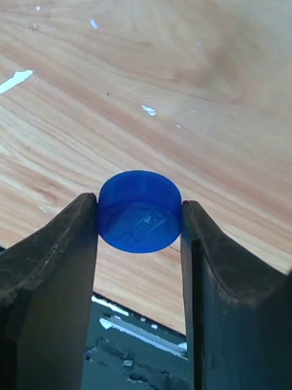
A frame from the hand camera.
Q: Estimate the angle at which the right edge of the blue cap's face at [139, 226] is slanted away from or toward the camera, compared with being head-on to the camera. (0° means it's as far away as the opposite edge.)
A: toward the camera by 2°
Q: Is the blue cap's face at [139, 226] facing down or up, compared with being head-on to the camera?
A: down
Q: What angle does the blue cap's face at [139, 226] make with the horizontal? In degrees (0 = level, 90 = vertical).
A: 9°
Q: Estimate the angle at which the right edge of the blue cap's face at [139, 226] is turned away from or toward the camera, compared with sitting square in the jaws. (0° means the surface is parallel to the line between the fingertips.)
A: away from the camera by 1°
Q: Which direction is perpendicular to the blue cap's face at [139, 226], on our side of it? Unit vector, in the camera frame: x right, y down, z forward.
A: [-0.02, 0.65, -0.76]
